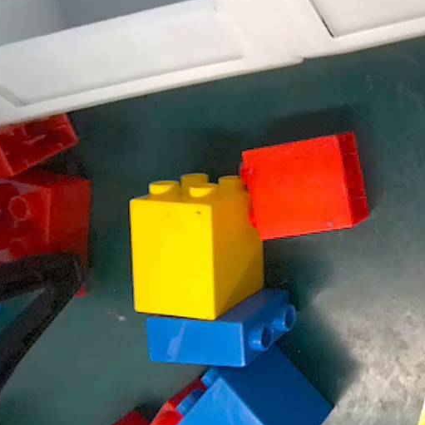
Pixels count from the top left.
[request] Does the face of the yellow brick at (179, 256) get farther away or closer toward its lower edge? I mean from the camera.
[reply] farther away
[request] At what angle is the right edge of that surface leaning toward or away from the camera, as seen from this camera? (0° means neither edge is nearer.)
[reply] toward the camera by 37°
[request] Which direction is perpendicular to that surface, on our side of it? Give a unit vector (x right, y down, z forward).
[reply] [-0.55, 0.20, -0.81]
